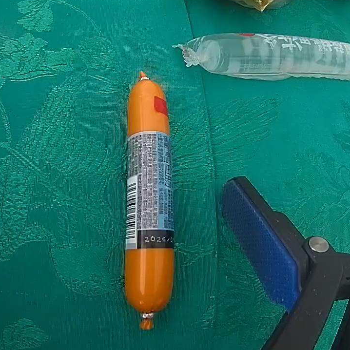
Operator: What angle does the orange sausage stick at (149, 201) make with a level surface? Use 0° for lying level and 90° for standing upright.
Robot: 1°
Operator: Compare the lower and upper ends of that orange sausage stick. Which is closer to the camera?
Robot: the lower end
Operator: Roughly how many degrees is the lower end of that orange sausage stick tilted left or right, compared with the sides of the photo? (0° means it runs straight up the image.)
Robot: 0°
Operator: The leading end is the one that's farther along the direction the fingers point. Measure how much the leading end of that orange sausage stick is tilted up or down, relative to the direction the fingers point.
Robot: 42° up
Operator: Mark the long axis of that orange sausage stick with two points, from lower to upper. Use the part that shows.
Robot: (145, 329) and (146, 71)
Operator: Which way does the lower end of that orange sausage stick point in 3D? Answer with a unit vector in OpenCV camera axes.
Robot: [0.06, 0.95, -0.30]
